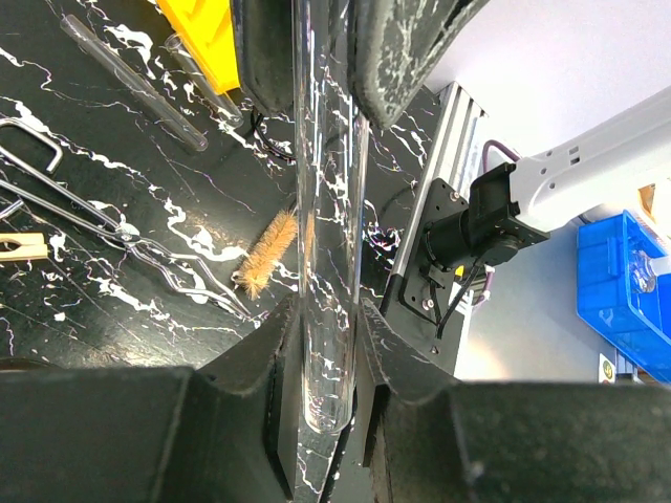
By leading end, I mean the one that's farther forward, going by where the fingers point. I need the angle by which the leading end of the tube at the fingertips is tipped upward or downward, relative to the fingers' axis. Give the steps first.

Ends: upper (x=325, y=0); lower (x=332, y=432)
Axis, lower to upper (right, down, forward): (-0.01, -0.88, -0.48)
Fingers: (0.01, -0.76, 0.66)
Result: up by 70°

